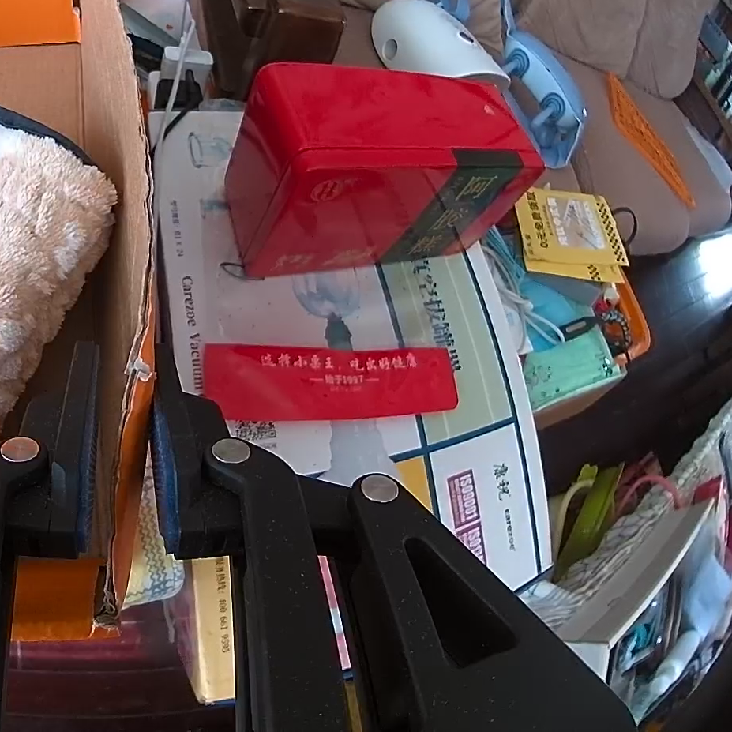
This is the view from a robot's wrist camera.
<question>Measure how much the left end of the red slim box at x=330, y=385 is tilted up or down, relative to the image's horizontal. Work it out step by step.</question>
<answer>Ends: left x=200, y=380; right x=459, y=382
Result: up by 1 deg</answer>
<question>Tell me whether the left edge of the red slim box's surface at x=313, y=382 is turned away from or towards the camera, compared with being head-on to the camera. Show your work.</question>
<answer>Normal (right, down, forward): [0.49, -0.28, -0.83]
Result: towards</answer>
